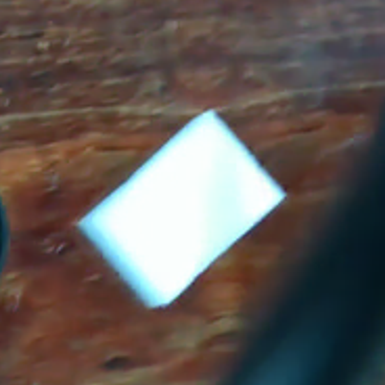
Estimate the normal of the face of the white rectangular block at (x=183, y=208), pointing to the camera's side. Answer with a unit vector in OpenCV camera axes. [0.37, -0.13, -0.92]
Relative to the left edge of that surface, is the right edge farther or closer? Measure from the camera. farther
